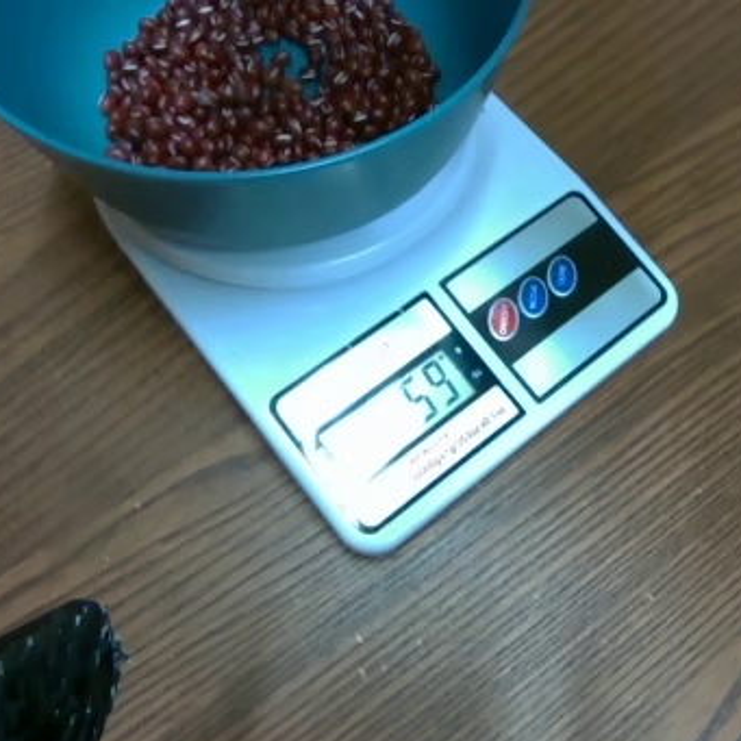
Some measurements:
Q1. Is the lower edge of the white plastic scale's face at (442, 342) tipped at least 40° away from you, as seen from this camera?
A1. no

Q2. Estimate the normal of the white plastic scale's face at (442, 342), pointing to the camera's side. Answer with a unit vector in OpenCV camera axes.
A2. (0.01, -0.30, -0.95)

